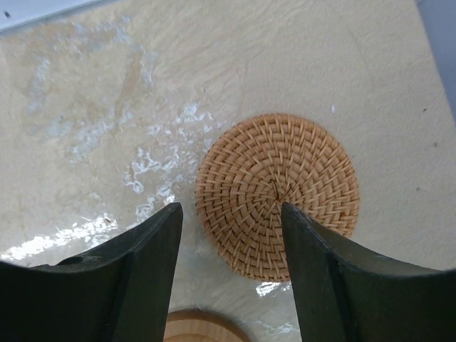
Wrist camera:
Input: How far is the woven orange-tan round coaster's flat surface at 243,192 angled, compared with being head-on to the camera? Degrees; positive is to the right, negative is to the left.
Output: 4
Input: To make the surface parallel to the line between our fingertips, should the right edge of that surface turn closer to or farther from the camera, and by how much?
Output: turn it closer to the camera by 3°
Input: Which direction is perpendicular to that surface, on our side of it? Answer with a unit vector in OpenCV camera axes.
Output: x=0.02, y=-0.02, z=-1.00
